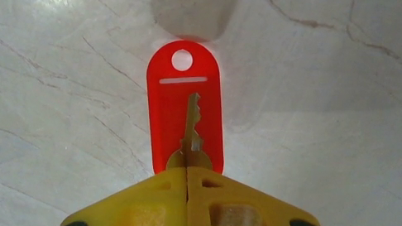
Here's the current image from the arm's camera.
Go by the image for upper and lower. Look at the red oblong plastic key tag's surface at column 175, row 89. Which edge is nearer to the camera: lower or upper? upper
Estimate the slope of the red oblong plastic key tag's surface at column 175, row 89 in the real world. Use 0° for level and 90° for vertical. 15°
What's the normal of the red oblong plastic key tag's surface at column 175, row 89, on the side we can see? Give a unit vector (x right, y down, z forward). [0.01, 0.46, -0.89]
